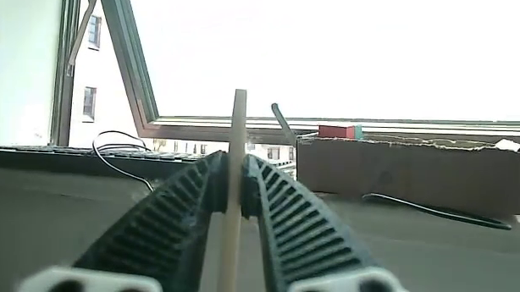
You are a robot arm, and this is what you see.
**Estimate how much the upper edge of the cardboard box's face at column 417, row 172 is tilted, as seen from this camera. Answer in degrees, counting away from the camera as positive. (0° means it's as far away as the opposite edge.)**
-17

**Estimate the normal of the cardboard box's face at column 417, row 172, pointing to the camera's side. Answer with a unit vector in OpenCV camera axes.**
(-0.46, 0.24, -0.85)

